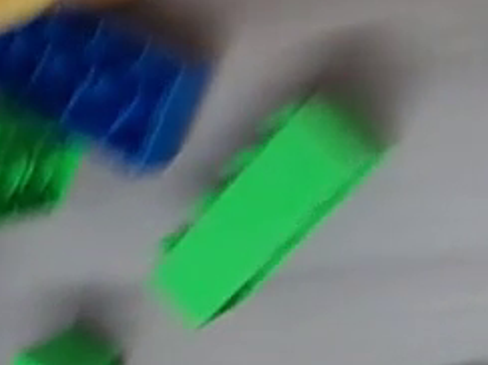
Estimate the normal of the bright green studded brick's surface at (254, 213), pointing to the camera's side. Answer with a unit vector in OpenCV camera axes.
x=-0.41, y=0.13, z=-0.90
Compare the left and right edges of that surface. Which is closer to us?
the right edge
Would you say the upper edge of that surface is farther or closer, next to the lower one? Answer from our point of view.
closer
